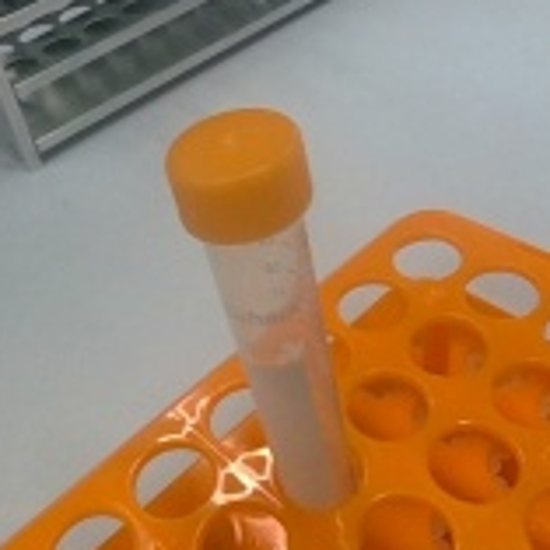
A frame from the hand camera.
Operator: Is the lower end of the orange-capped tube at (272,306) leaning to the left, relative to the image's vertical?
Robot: no
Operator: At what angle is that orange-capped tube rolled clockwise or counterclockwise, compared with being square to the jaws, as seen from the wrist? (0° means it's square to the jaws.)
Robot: CCW by 15 deg
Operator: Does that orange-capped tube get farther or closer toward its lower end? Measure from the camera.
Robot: farther
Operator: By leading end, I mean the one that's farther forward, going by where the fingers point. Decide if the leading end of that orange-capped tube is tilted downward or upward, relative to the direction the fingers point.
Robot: down
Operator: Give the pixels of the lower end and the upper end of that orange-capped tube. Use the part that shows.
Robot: (328,508) and (219,114)
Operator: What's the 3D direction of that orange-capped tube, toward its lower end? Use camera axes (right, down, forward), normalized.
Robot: x=0.19, y=0.73, z=0.66
